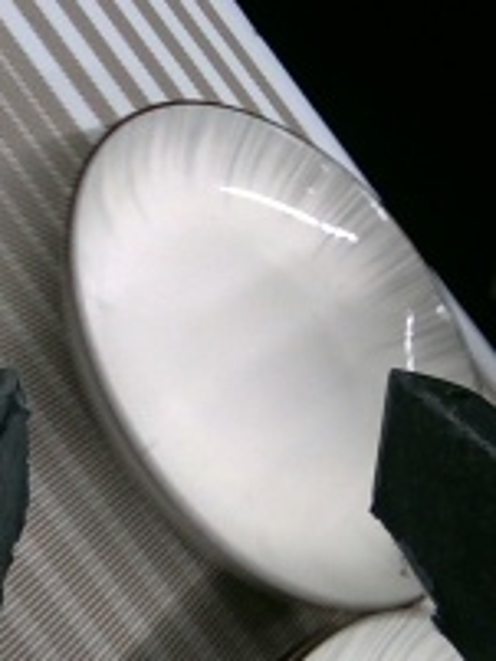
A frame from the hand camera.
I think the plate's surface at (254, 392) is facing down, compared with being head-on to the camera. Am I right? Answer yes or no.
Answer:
no
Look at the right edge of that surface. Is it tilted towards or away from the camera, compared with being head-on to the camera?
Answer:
away
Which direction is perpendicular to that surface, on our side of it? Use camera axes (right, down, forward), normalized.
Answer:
(0.63, -0.44, -0.64)
